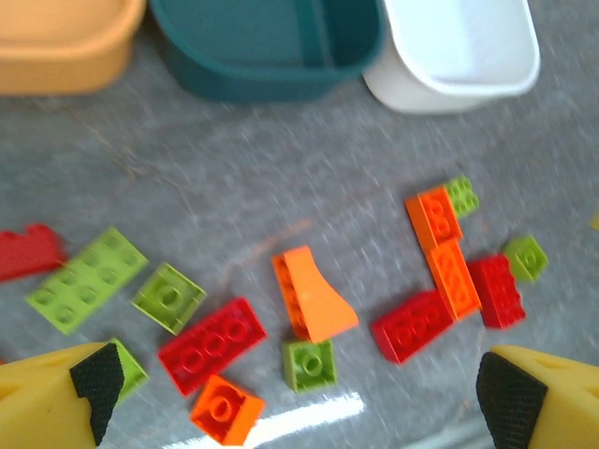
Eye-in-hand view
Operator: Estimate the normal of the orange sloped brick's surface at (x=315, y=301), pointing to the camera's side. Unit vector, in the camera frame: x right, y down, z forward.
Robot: x=0.36, y=-0.17, z=-0.92
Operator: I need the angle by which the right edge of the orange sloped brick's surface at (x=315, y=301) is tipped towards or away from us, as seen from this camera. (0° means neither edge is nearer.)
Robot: Away by 24°.
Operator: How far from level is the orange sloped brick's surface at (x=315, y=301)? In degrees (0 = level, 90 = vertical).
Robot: 1°.
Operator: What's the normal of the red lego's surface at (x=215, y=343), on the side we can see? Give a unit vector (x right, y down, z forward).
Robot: x=0.34, y=-0.26, z=-0.90
